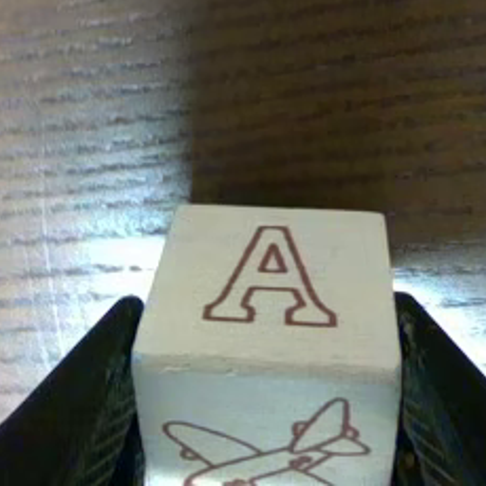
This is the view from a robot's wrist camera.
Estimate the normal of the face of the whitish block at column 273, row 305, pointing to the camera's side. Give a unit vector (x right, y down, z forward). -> [0.02, -0.73, -0.68]
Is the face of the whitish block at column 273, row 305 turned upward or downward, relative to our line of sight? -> up
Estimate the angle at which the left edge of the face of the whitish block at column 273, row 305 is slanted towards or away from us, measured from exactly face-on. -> 3 degrees towards
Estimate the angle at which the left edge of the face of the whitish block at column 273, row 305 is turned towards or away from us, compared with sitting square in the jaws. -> 1 degree towards
